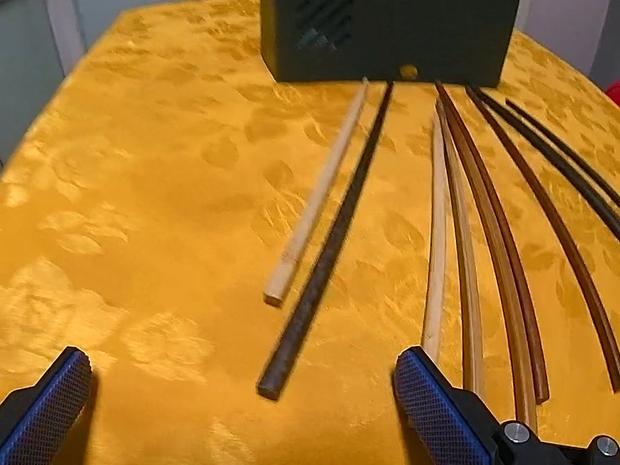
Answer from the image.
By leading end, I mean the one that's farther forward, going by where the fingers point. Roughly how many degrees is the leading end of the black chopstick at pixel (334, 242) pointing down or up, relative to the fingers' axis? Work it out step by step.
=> Ends: upper (392, 82); lower (265, 397)
Axis, lower to upper (right, down, forward): x=0.32, y=-0.66, z=0.68
Fingers: x=-0.19, y=-0.23, z=0.96
Result: 34 degrees up
